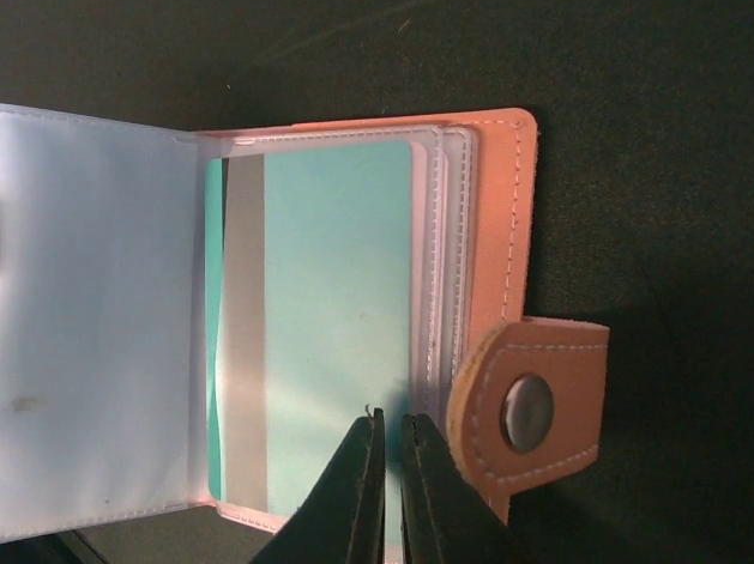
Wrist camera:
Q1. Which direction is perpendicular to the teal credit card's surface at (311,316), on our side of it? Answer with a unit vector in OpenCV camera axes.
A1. x=-0.41, y=0.02, z=-0.91

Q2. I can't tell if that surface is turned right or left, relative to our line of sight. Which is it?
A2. Left.

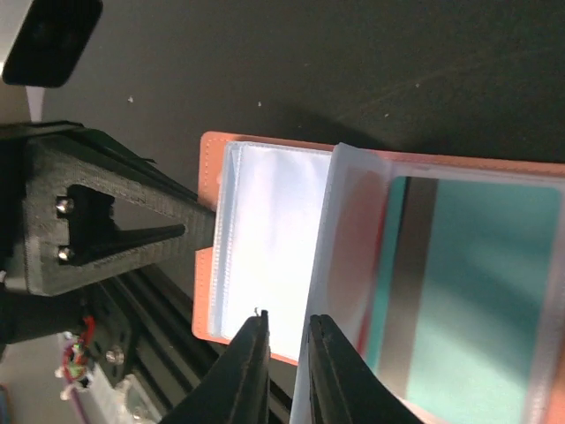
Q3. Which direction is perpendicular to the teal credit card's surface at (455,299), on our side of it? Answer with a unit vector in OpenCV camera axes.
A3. x=-0.64, y=-0.01, z=-0.77

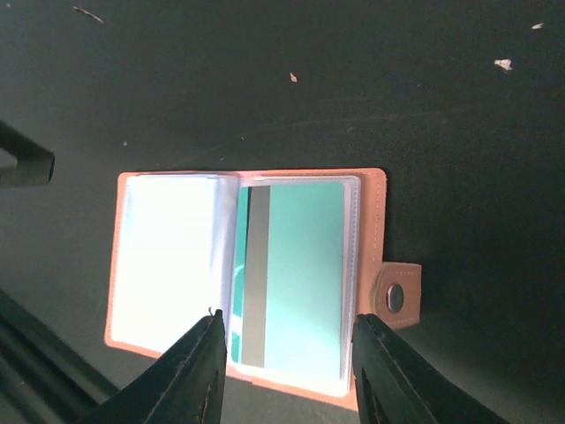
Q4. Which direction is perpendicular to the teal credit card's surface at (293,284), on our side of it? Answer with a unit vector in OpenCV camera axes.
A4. x=-0.40, y=-0.13, z=-0.91

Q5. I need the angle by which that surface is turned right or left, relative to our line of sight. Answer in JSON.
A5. {"direction": "left", "degrees": 22}

